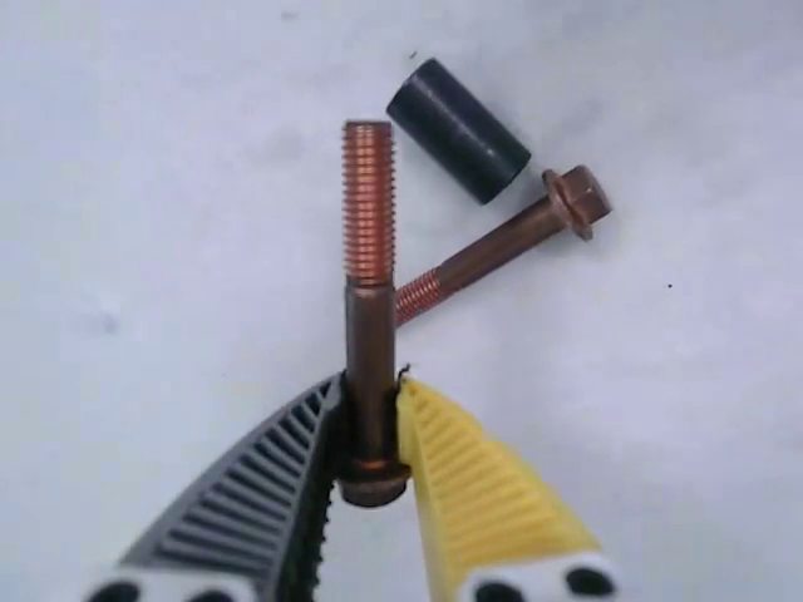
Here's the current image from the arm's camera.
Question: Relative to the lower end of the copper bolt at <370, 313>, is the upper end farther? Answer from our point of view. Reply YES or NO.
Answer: NO

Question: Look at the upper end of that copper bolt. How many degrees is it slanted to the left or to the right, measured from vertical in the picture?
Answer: 1 deg left

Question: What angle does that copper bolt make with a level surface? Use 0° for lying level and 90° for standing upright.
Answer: 5 deg

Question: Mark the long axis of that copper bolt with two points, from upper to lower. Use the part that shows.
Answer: <367, 122> and <372, 506>

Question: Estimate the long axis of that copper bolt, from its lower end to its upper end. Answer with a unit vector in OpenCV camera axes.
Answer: [0.00, -0.97, -0.26]

